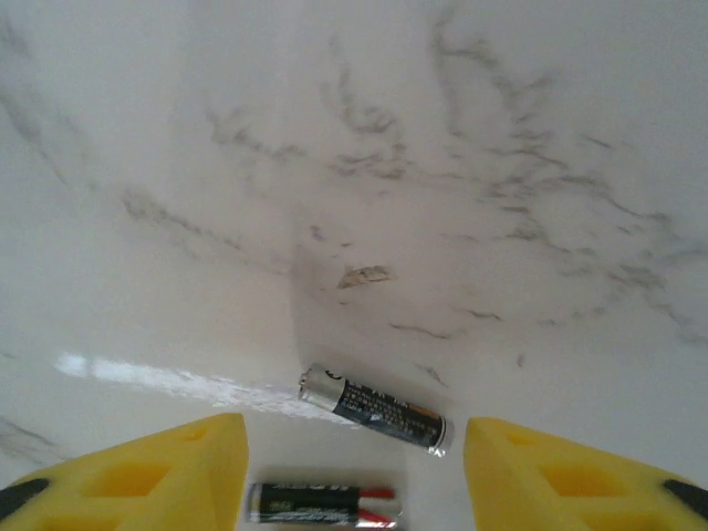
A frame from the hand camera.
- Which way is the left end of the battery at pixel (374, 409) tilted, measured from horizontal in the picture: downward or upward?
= upward
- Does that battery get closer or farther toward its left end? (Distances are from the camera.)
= closer
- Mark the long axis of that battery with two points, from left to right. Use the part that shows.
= (300, 379) and (451, 442)
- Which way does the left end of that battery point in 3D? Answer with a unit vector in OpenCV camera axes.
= (-0.91, -0.41, -0.10)
